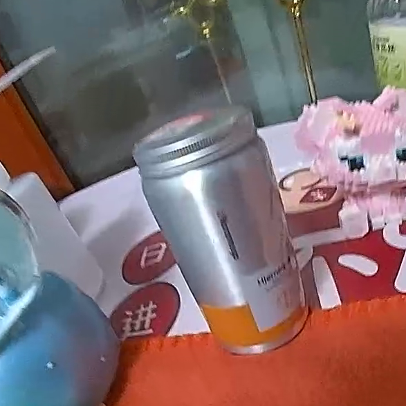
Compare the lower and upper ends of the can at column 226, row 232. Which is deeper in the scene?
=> the lower end
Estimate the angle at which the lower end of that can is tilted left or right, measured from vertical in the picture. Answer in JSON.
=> {"direction": "right", "degrees": 21}
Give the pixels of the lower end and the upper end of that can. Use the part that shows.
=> column 272, row 349 and column 181, row 117
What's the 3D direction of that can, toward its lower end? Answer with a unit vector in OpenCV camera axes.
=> (0.36, 0.88, 0.31)
